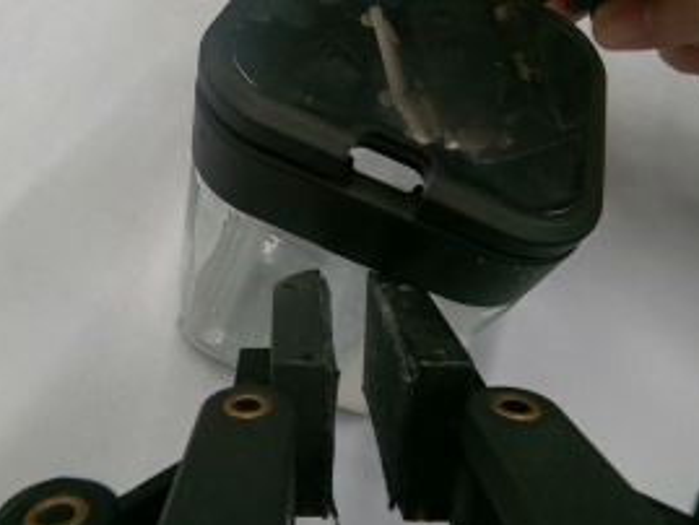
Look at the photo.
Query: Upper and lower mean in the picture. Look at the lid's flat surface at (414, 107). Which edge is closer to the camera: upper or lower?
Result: lower
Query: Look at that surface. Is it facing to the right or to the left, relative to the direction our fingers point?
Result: right
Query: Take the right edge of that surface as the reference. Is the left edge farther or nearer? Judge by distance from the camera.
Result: nearer
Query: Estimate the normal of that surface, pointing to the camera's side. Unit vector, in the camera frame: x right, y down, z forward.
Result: (0.31, -0.48, -0.82)
